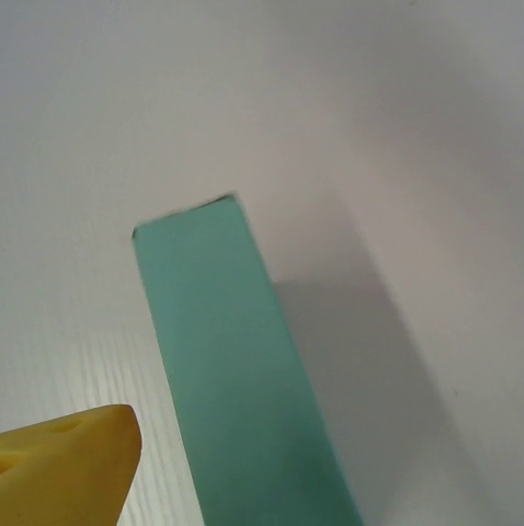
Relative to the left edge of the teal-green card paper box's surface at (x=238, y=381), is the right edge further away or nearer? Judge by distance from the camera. nearer
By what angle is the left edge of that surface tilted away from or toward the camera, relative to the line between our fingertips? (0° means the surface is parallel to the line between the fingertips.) toward the camera by 1 degree
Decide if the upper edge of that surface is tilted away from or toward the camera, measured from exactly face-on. away from the camera
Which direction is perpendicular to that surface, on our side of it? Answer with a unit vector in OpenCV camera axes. x=-0.18, y=-0.41, z=-0.89
